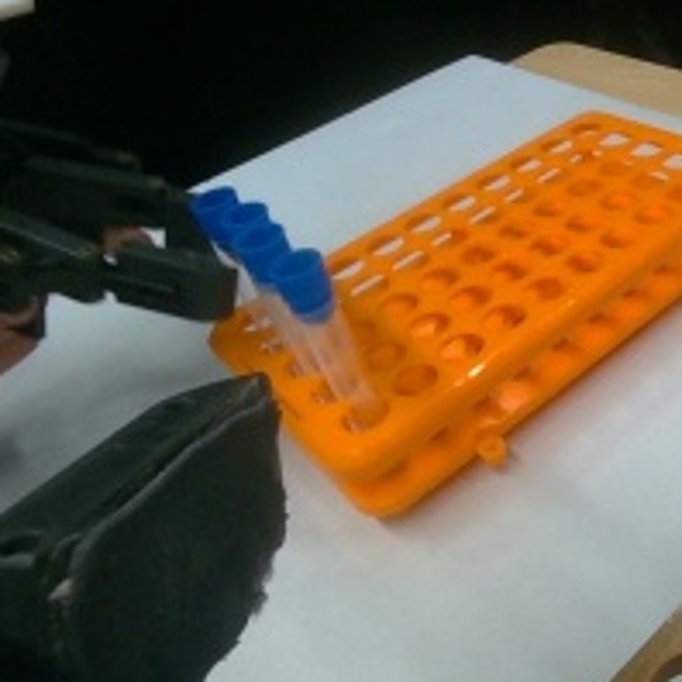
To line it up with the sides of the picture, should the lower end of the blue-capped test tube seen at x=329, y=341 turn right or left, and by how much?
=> turn it left by 24 degrees
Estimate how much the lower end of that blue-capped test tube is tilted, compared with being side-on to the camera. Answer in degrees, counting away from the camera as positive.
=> 42
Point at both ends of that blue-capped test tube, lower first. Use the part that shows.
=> x=368, y=426 and x=289, y=252
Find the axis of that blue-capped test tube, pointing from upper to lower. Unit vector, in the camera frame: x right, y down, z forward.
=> (0.29, 0.69, 0.67)
